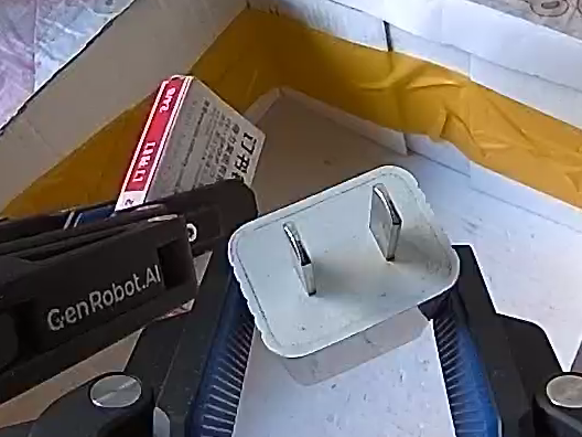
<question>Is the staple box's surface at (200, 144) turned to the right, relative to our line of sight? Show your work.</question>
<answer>Normal (right, down, forward): (0.75, -0.04, -0.67)
Result: yep</answer>
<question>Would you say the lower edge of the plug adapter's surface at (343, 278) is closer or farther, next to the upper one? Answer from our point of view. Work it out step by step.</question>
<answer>Normal (right, down, forward): (-0.12, -0.36, -0.93)
Result: closer</answer>
